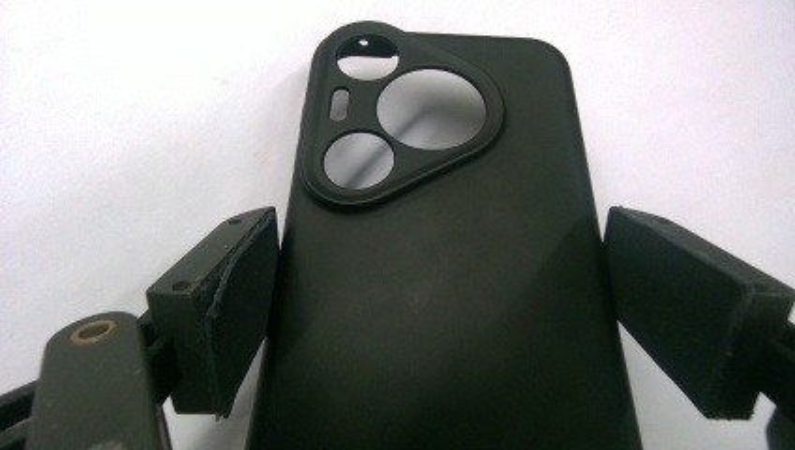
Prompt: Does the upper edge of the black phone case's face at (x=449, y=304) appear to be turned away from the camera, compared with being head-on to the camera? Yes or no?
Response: yes

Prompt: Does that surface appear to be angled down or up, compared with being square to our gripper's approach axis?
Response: up

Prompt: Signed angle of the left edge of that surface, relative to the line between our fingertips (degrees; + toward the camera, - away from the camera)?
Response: -1

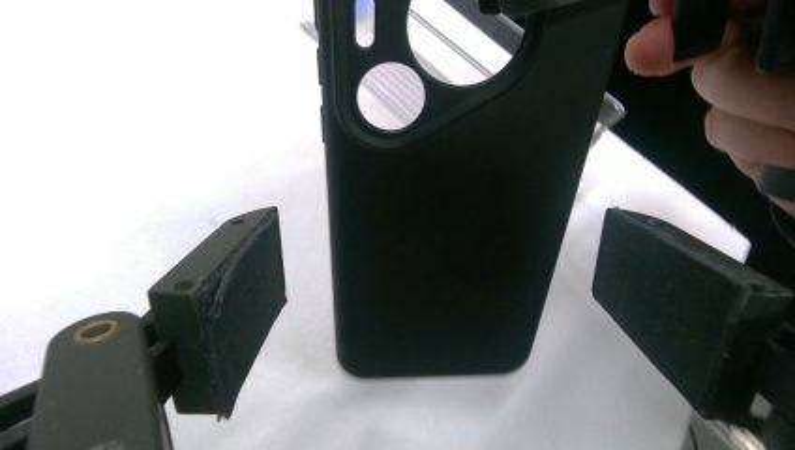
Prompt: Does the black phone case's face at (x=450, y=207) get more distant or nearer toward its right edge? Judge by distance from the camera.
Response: more distant

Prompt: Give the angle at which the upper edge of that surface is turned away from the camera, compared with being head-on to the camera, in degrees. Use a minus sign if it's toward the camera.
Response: -25

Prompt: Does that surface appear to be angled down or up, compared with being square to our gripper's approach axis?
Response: down

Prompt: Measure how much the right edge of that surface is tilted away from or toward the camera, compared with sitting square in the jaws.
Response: 6 degrees away from the camera

